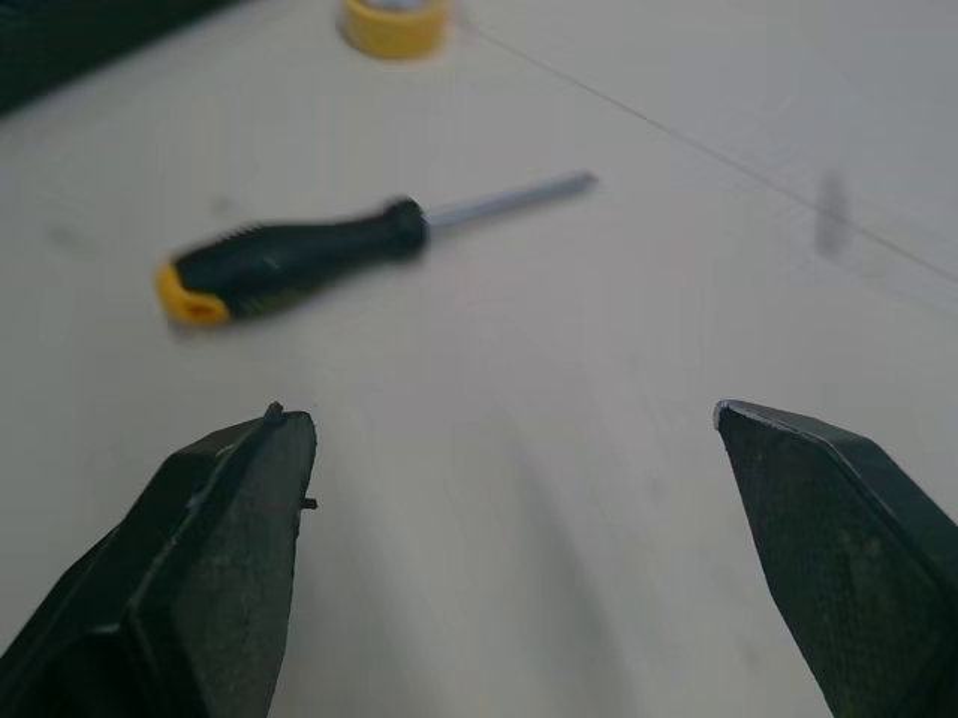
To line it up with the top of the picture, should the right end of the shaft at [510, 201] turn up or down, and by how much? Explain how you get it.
Ends: right [595, 179]; left [427, 222]
Result: Turn it 14 degrees down.
